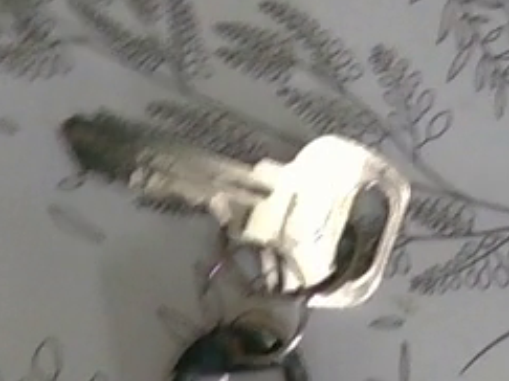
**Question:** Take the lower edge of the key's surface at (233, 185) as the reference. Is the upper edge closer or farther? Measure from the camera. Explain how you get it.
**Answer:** Normal (right, down, forward): (0.09, -0.18, -0.98)
Result: farther

